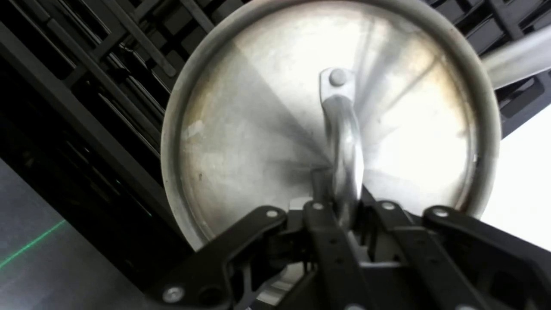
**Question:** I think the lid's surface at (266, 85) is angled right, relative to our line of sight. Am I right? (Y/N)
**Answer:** N

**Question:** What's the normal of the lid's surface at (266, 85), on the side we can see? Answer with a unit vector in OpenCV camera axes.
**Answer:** (-0.12, 0.06, -0.99)

